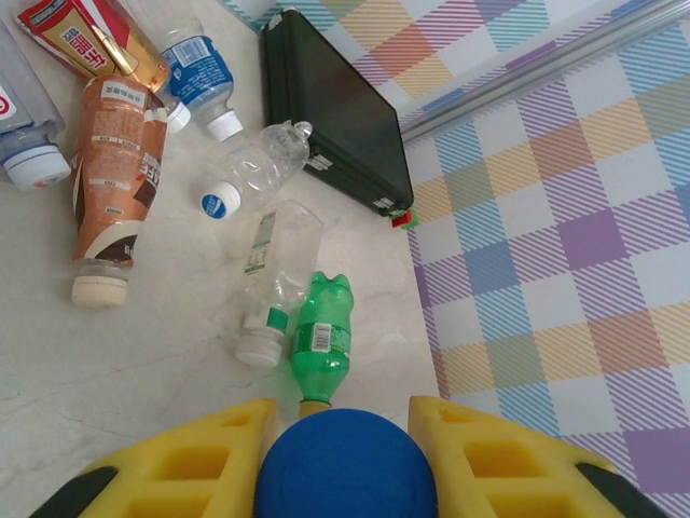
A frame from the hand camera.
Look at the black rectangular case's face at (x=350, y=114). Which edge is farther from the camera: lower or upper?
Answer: upper
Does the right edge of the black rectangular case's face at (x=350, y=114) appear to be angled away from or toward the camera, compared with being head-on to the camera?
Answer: away
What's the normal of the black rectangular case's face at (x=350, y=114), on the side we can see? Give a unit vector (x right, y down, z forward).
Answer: x=0.82, y=-0.28, z=-0.51
